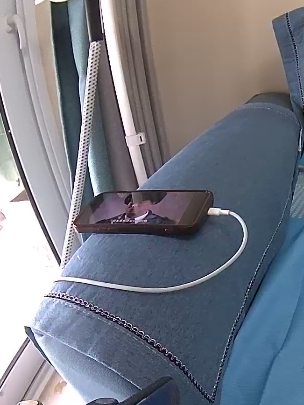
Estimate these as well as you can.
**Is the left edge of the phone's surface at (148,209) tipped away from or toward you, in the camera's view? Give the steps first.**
Normal (right, down, forward): (-0.22, -0.85, -0.48)
Result: away

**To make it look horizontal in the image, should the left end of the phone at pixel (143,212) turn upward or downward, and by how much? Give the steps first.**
Ends: left (74,215); right (212,212)
Result: turn it 1° up

